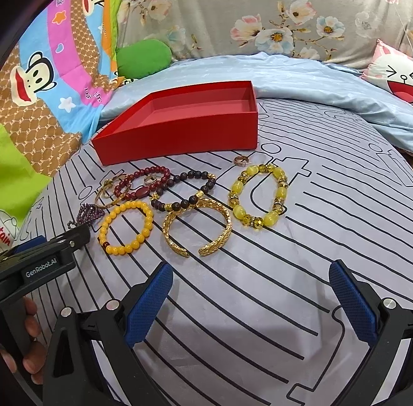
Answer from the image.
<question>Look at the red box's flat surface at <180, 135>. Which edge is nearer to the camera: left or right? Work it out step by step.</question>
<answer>Normal (right, down, forward): [-0.12, 0.75, -0.66]
Result: Right.</answer>
